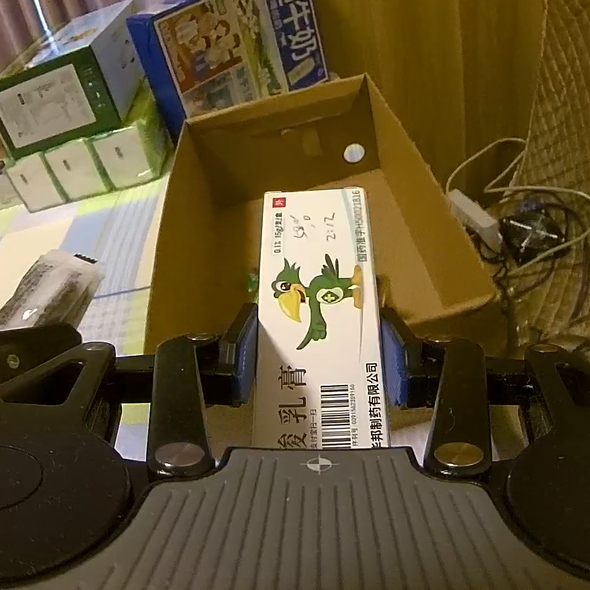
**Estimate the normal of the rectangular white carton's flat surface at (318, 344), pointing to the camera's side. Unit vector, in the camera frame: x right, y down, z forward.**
(-0.11, -0.46, -0.88)

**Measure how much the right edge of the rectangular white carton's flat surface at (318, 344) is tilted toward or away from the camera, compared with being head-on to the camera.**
4° toward.

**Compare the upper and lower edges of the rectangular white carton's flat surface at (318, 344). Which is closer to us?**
Lower.

